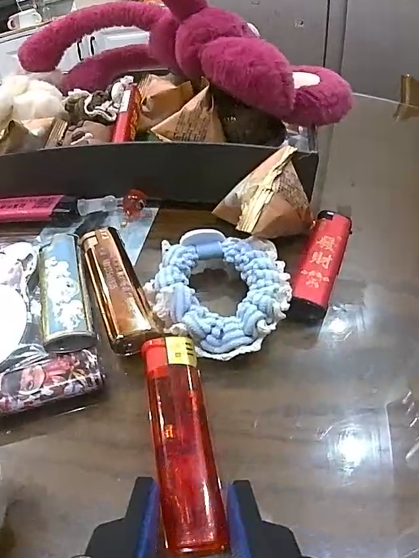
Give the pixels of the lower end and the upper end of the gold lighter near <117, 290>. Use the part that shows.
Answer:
<138, 352> and <97, 228>
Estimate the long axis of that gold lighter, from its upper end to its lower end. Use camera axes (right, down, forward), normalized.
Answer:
x=0.36, y=0.66, z=-0.66
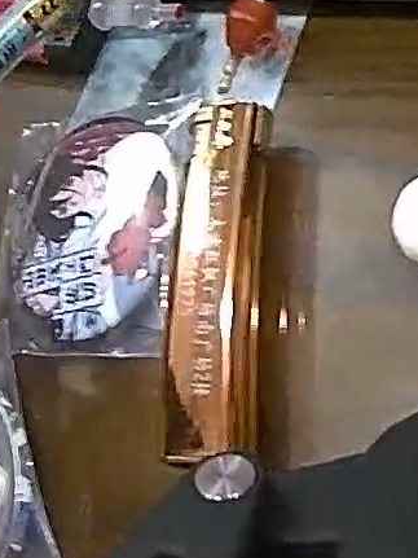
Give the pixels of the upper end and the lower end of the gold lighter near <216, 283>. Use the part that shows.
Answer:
<236, 99> and <212, 467>
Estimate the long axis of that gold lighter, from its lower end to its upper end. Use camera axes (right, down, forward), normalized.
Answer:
x=0.10, y=-0.93, z=0.34
